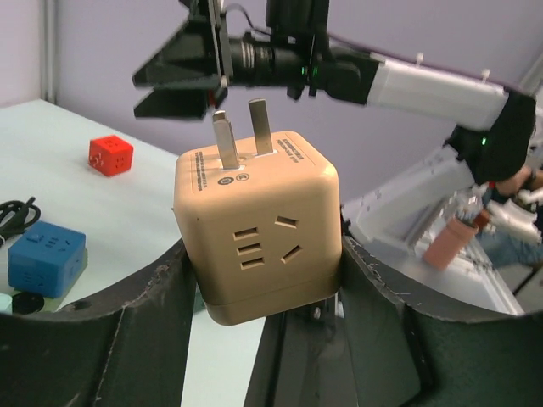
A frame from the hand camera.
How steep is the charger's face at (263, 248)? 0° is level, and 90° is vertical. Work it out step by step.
Normal (right, down, forward): [0.22, 0.44, -0.87]
Up: [0.34, -0.80, -0.50]
Result: 81°

